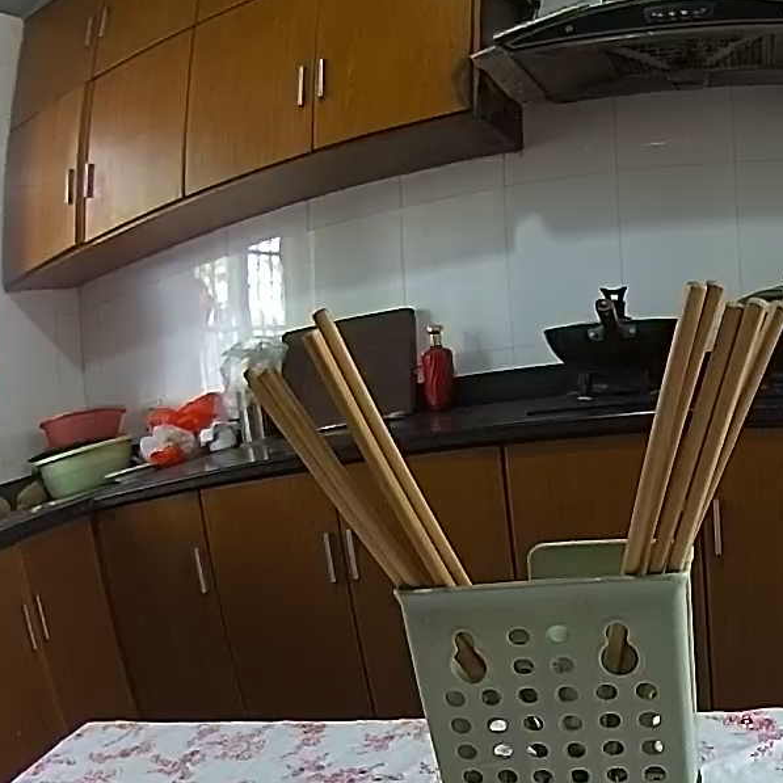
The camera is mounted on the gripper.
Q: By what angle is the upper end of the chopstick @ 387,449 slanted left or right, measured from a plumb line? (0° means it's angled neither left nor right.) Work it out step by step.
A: Ends: upper 318,309; lower 462,589
Axis, lower to upper (right, down, forward): (-0.45, -0.87, -0.20)
Up: (-0.12, -0.99, 0.00)
Result: Left by 21 degrees
